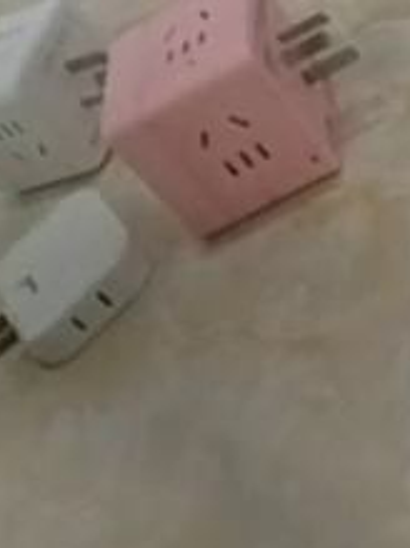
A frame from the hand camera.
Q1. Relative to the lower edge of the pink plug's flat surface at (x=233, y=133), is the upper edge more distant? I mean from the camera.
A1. Nope

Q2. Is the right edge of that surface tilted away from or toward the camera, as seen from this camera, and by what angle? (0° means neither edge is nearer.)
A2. 0°

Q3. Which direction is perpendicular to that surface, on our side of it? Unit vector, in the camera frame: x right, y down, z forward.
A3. [-0.01, 0.67, -0.74]

